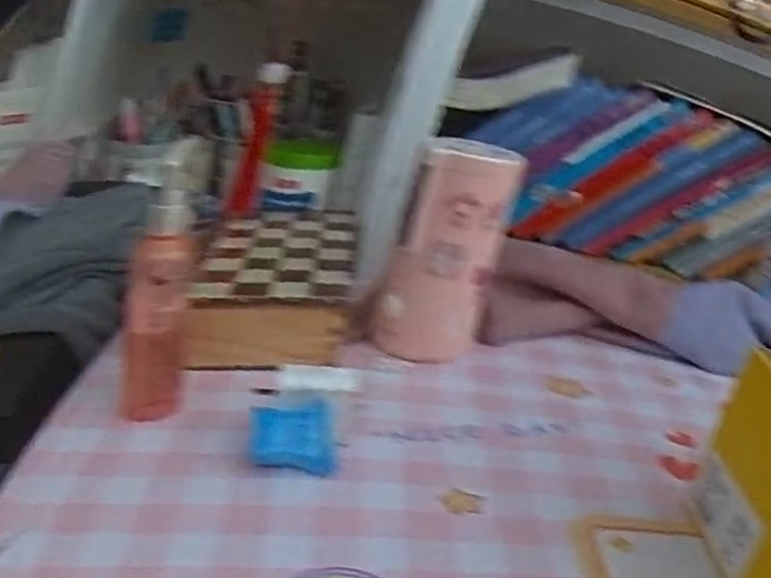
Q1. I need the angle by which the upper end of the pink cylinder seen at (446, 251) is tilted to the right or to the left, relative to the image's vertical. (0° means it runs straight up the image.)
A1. Right by 16 deg.

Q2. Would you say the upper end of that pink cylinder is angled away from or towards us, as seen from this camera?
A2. Towards.

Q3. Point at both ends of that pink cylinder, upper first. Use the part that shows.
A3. (481, 142) and (417, 362)

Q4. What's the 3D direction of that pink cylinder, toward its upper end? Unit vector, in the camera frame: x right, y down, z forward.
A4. (0.17, -0.94, -0.31)

